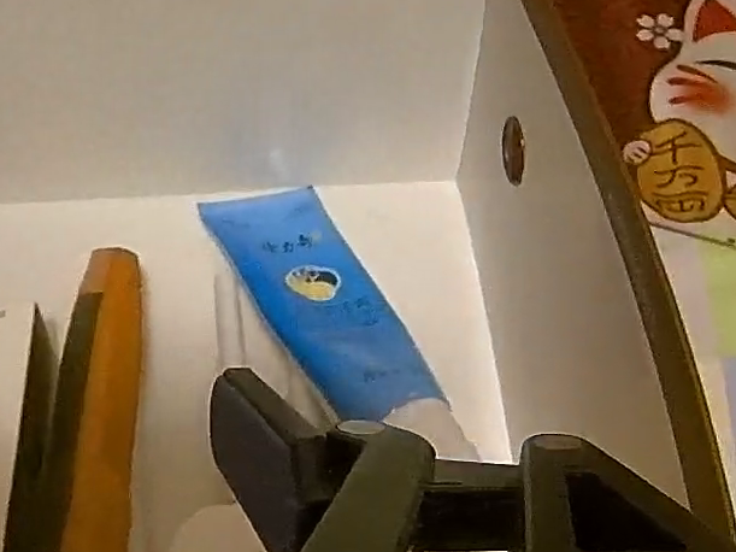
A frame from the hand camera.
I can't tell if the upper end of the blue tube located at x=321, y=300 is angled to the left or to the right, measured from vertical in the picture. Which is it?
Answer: Left.
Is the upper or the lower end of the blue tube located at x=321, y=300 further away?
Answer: Upper.
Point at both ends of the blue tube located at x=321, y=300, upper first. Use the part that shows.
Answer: x=237, y=177 and x=402, y=425
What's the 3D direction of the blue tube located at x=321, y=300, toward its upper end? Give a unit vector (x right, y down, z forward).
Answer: (-0.42, -0.54, 0.73)
